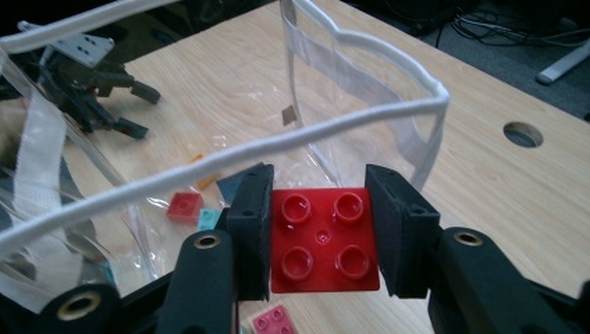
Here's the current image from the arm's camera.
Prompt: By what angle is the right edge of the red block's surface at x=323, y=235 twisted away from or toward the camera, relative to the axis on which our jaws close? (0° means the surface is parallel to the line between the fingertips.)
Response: Toward by 3°.

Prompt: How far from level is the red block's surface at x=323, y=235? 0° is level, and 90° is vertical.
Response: 13°.

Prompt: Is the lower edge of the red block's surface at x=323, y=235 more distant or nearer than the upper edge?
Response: Nearer.

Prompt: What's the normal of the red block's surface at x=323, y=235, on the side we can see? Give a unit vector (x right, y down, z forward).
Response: (-0.05, -0.41, -0.91)

